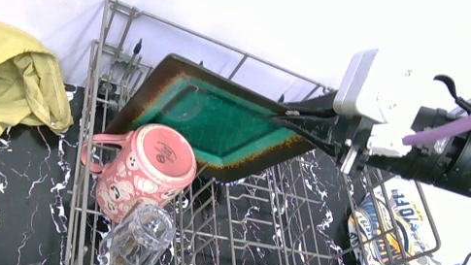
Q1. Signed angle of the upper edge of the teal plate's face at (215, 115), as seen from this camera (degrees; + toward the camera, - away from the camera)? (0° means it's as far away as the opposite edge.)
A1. 61

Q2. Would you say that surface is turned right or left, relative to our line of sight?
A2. left

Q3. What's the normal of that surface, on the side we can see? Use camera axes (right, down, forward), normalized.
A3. (-0.10, 0.89, -0.45)

